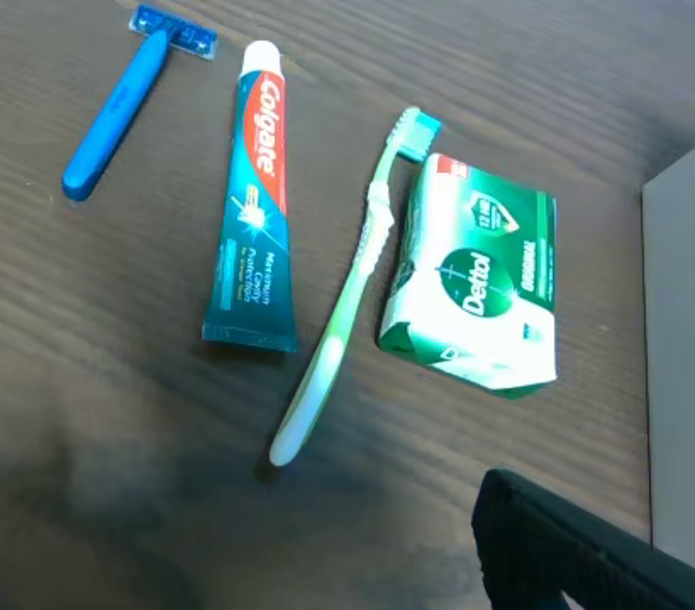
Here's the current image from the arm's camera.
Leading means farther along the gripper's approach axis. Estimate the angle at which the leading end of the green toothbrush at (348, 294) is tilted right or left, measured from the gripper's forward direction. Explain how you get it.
Ends: upper (411, 106); lower (288, 471)
Axis, lower to upper (right, down, forward): x=0.25, y=-0.78, z=0.58
Fingers: x=-0.23, y=-0.44, z=0.87
Result: 26° right
